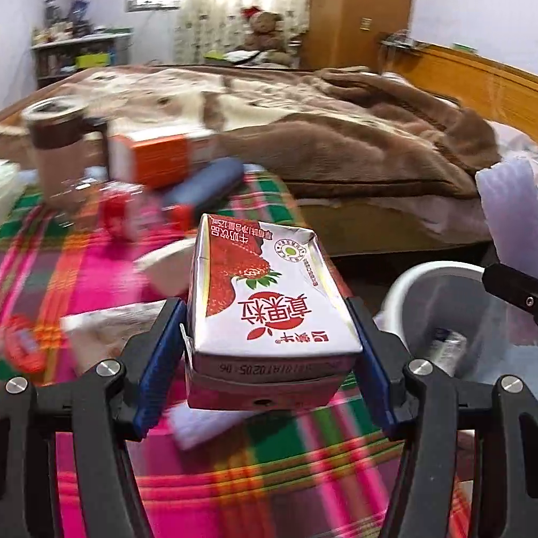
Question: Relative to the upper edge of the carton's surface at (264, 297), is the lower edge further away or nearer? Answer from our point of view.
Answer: nearer

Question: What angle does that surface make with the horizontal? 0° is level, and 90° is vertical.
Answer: 4 degrees

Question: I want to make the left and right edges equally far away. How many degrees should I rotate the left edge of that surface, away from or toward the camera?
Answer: turn it away from the camera by 13 degrees

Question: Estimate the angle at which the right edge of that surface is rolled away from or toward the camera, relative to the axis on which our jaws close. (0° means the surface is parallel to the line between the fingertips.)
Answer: away by 9 degrees

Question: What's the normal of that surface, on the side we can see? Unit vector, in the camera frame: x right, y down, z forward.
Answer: x=0.17, y=-0.75, z=-0.64

